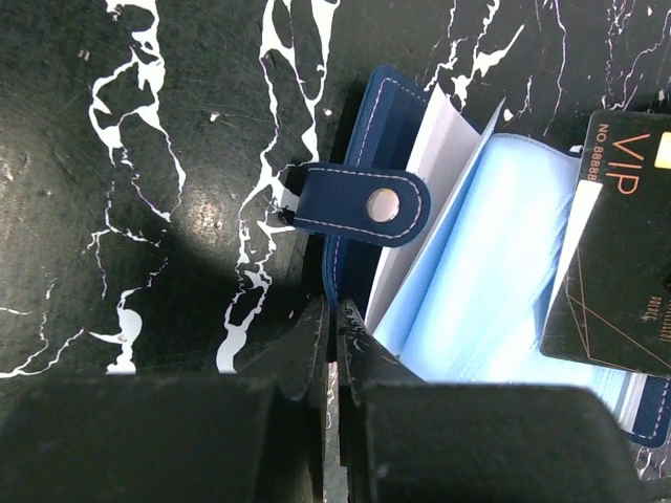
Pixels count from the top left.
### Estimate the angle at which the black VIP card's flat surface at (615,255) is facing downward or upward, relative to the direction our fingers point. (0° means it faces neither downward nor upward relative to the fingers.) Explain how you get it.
Normal (right, down, forward): [-0.23, 0.10, -0.97]
Fingers: [0.01, -0.76, 0.66]
Result: Upward by 43°.

